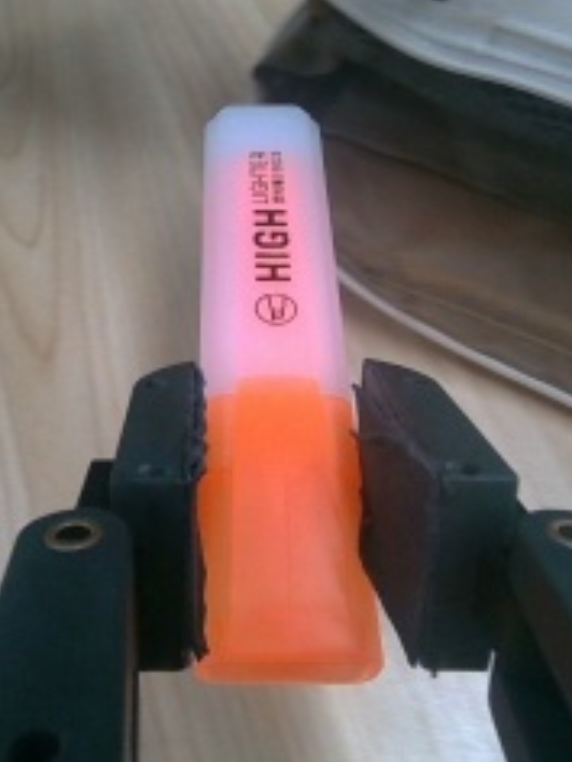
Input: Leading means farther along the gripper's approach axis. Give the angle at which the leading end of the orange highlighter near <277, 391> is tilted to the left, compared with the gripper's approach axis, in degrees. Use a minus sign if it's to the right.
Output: -1
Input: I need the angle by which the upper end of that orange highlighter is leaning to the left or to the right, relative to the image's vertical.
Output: 3 degrees left
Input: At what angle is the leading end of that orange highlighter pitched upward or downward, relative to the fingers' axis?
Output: 37 degrees up
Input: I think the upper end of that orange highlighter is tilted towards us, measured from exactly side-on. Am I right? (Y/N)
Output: N
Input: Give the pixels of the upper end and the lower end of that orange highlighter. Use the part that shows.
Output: <263, 105> and <290, 683>
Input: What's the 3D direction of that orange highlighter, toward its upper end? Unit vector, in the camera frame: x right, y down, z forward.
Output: [-0.05, -0.82, 0.58]
